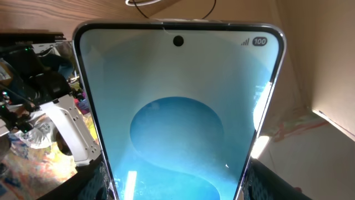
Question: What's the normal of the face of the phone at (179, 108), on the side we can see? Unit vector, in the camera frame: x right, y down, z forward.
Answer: (0.01, 0.45, -0.89)

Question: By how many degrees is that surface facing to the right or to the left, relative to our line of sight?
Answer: To the right by 2 degrees.

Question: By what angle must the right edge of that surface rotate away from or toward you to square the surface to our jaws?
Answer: Turn it toward me by 1 degree.

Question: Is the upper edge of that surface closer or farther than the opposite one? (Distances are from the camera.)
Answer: Closer.

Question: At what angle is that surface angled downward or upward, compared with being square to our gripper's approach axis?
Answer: Downward by 1 degree.

